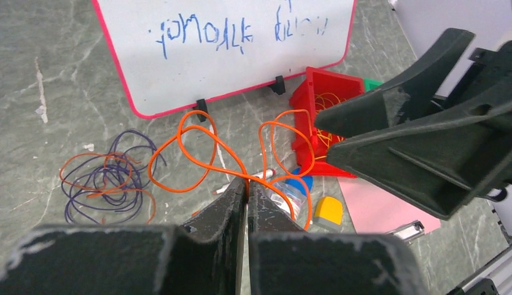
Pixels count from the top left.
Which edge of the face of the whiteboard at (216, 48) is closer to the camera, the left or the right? left
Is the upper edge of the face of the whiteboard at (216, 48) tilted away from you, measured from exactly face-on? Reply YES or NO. NO
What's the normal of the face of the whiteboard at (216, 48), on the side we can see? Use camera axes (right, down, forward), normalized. (0.51, 0.52, -0.69)
